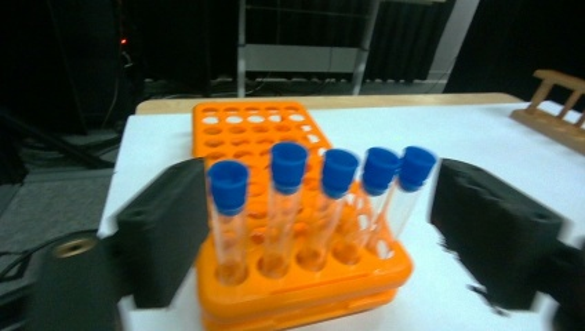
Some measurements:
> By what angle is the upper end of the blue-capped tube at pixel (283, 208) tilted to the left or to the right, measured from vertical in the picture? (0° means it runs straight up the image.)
To the right by 9°.
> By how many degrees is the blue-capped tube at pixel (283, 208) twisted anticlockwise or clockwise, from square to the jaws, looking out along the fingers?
Clockwise by 8°.
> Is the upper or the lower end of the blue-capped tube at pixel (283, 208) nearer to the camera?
The upper end.
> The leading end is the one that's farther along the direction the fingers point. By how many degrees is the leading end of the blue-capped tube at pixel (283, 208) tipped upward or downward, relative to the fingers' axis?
Downward by 71°.
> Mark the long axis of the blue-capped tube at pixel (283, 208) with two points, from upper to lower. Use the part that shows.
(293, 142) and (272, 277)
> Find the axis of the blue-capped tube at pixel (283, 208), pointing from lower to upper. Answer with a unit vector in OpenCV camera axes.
(0.13, -0.80, -0.59)
